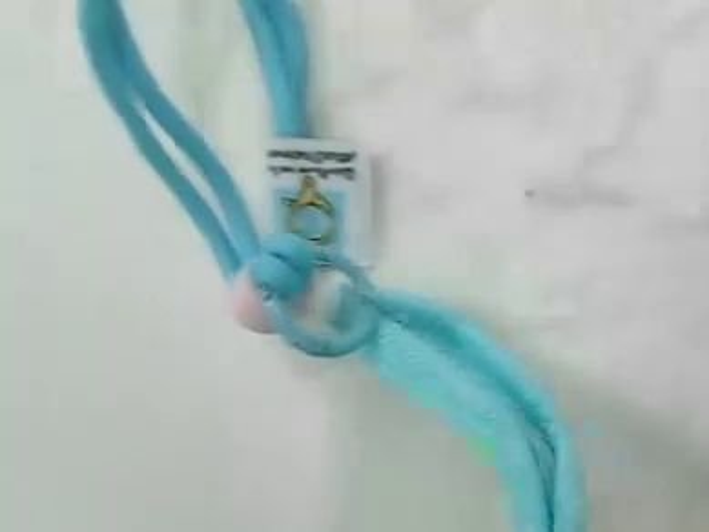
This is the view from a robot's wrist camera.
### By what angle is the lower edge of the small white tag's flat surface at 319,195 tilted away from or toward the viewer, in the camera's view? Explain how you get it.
Normal (right, down, forward): x=-0.53, y=0.14, z=-0.83
Result: away by 5°

